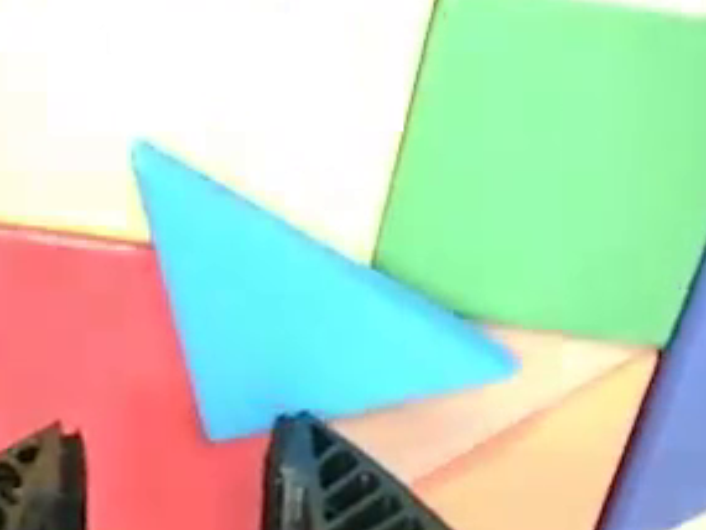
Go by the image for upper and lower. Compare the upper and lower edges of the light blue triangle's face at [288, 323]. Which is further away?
The lower edge.

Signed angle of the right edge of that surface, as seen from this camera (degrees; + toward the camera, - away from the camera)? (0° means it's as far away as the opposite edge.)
-3

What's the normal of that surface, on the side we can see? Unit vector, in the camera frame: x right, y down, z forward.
[0.11, 0.38, -0.92]

